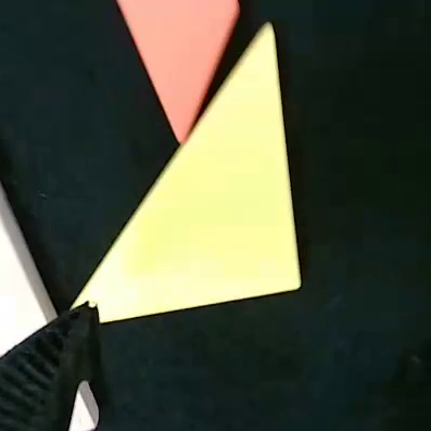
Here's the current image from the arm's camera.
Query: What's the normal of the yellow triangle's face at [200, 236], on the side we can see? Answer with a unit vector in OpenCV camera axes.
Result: [0.11, 0.27, -0.96]
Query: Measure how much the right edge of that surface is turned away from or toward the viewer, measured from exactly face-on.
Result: 5 degrees away
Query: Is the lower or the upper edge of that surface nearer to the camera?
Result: Upper
